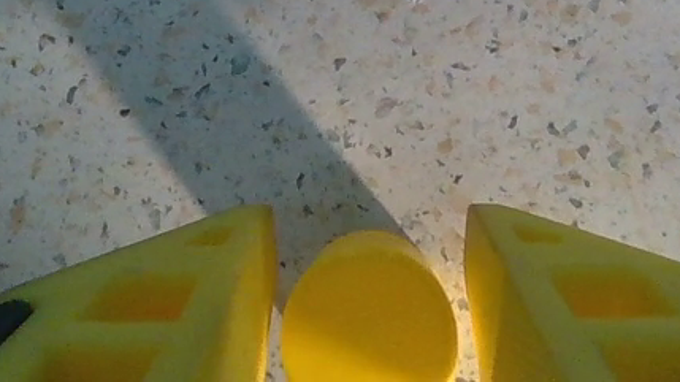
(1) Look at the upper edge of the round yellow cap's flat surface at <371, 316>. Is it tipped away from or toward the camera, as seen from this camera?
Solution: Toward the camera
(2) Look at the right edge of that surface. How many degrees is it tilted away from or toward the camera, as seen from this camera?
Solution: Away from the camera by 3 degrees
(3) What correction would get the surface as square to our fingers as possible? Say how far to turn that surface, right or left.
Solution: Turn it left by 3 degrees
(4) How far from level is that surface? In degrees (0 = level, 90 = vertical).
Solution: 8 degrees
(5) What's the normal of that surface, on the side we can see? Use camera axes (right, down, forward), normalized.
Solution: (0.00, 0.13, -0.99)
